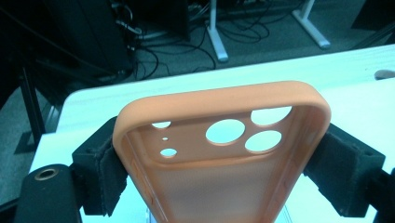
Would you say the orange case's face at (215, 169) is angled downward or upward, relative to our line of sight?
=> Downward
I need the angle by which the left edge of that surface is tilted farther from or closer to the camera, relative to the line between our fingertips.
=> 3 degrees closer to the camera
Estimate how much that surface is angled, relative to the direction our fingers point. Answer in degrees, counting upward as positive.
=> -20
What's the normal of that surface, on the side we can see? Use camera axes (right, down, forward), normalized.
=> x=0.05, y=0.61, z=-0.79
